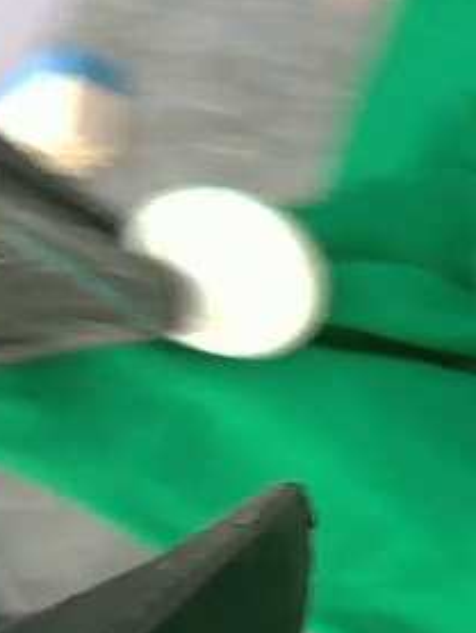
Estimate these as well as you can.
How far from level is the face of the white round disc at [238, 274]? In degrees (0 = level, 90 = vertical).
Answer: 51 deg
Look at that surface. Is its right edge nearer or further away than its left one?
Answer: nearer
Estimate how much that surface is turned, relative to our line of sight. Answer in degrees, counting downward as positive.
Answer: 22
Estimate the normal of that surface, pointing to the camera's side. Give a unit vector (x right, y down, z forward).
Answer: x=-0.33, y=0.39, z=-0.86
